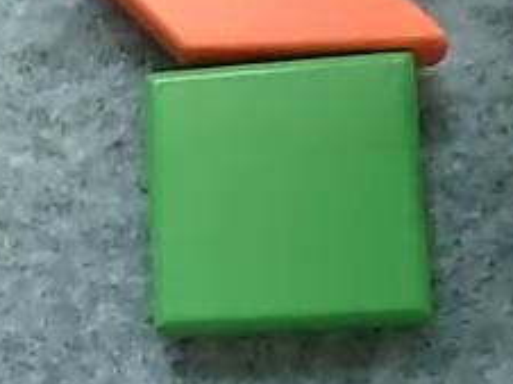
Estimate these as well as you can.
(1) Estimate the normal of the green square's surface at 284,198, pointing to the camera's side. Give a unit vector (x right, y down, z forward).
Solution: [-0.06, -0.25, -0.97]
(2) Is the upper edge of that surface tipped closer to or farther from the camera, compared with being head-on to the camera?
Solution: farther from the camera
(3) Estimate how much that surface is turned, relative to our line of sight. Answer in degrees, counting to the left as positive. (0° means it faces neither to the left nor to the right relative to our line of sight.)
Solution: 2
